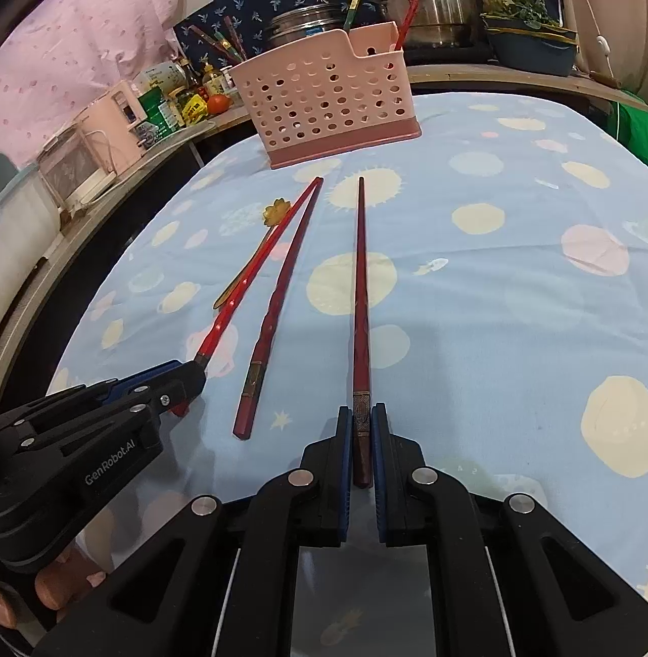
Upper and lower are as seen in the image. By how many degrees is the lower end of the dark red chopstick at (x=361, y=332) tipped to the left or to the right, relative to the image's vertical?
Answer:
0°
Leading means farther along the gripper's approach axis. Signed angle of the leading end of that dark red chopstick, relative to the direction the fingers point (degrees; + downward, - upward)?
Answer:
-39
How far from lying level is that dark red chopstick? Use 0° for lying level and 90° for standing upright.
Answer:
1°
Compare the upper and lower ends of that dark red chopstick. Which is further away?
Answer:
upper
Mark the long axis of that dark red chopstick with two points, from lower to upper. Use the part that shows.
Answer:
(x=362, y=488) and (x=361, y=177)
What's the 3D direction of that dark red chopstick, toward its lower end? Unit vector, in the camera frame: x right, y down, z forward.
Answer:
x=-0.07, y=0.79, z=-0.61
